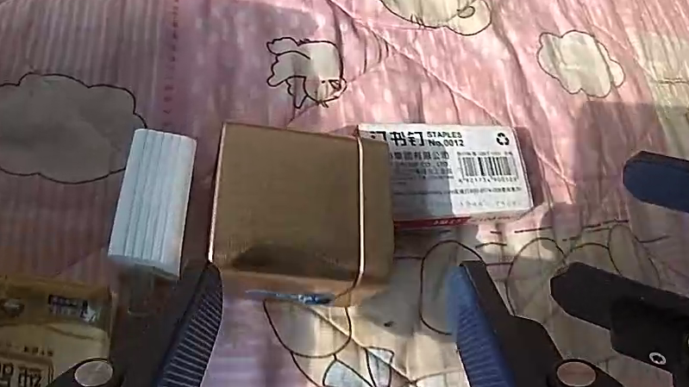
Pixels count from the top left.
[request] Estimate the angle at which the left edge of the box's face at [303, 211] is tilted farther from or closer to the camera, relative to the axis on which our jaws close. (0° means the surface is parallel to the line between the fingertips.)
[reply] 14 degrees closer
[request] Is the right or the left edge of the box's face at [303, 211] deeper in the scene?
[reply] right
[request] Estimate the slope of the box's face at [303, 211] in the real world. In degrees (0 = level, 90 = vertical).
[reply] 3 degrees
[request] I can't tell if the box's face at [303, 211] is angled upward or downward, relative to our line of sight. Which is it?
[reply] up
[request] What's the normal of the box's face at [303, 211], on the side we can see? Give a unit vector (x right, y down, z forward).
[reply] (0.27, -0.30, -0.91)
